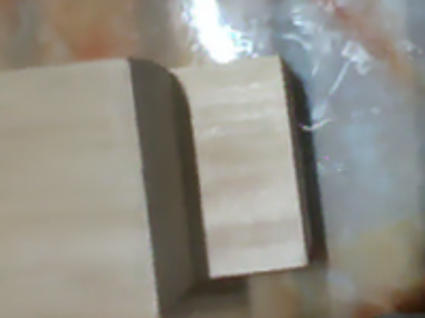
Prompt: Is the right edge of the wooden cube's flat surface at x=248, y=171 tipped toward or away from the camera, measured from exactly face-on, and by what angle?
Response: 6 deg toward.

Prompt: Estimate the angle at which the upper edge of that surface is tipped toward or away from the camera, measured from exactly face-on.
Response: 2 deg toward.

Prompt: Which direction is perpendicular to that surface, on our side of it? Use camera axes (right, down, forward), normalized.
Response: x=-0.14, y=0.03, z=-0.99

